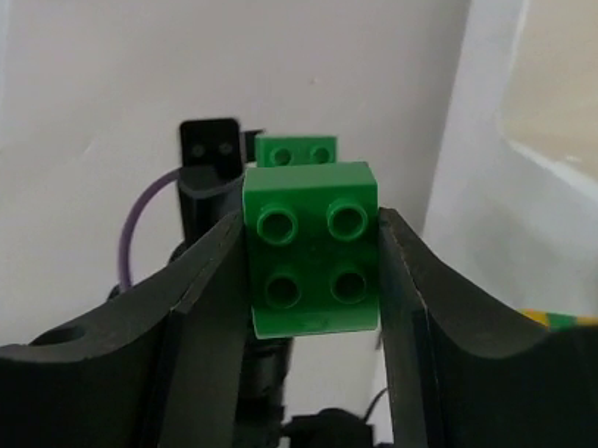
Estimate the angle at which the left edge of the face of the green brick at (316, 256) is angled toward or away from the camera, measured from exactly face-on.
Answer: Away by 2 degrees
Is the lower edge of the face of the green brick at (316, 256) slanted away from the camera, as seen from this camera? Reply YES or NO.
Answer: YES
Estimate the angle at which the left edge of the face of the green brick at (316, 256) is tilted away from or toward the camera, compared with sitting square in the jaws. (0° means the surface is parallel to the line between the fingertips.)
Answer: Toward by 1 degree
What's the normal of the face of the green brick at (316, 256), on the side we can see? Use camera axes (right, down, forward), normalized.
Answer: x=-0.06, y=0.27, z=-0.96
